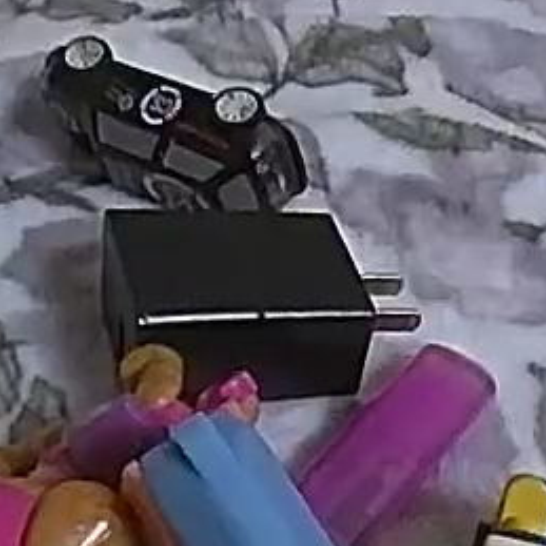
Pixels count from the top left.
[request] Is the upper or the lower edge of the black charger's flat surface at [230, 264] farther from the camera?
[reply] the upper edge
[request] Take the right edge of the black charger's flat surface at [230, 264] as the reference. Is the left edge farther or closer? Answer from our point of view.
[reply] closer
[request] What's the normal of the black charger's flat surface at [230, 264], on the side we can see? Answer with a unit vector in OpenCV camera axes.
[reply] x=0.18, y=-0.77, z=-0.61
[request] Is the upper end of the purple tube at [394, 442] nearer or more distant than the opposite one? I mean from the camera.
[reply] more distant
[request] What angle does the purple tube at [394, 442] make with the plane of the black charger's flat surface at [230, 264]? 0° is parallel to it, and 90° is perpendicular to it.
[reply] 4°
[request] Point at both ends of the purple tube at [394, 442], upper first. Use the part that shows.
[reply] [472, 358] and [317, 527]
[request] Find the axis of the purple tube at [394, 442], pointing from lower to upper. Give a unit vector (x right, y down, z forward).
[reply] x=0.55, y=-0.49, z=0.68
